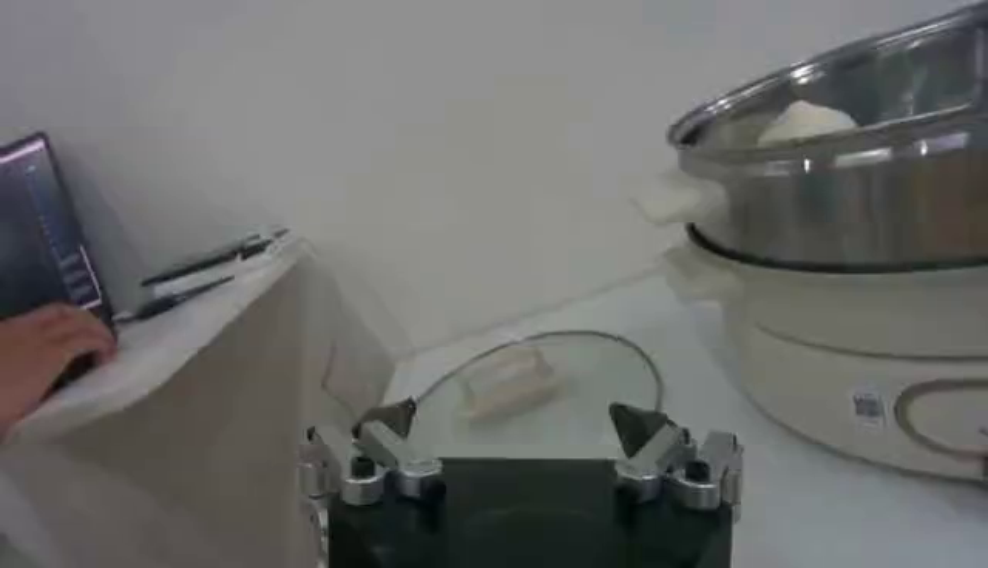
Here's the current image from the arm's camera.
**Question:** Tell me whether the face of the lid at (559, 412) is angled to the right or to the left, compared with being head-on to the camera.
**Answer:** To the left

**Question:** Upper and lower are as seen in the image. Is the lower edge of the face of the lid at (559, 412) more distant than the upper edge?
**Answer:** No

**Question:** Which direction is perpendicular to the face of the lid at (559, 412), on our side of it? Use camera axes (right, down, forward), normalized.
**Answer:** (-0.37, -0.86, -0.36)

